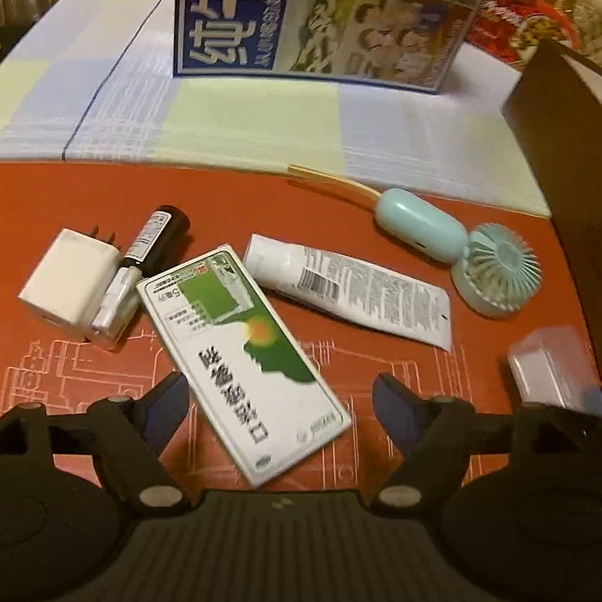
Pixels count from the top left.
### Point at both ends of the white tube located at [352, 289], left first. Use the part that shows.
[245, 254] and [458, 325]

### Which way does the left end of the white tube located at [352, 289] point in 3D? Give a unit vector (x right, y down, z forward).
[-0.91, -0.28, -0.31]

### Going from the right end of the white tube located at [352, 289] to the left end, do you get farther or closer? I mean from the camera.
closer

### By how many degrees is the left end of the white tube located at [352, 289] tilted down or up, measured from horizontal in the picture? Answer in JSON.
{"direction": "up", "degrees": 19}

